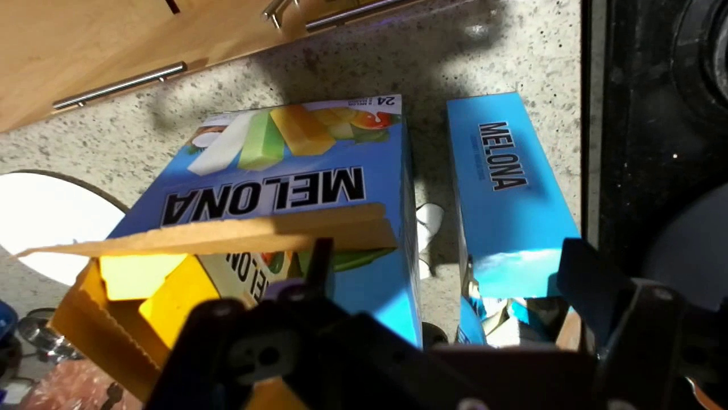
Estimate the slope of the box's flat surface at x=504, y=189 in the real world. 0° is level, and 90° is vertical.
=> 90 deg
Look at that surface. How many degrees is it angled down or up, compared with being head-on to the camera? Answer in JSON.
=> {"direction": "up", "degrees": 52}
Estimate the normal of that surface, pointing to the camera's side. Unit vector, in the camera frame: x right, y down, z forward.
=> x=-0.19, y=-0.77, z=-0.61
